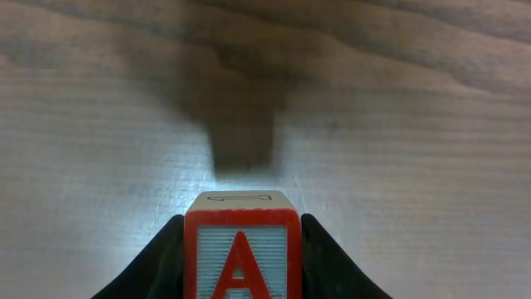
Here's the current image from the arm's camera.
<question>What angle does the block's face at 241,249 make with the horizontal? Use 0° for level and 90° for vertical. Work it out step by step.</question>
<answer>Normal (right, down, forward): (0.09, 0.00, -1.00)
Up: (0.10, 0.33, -0.94)
Result: 19°</answer>
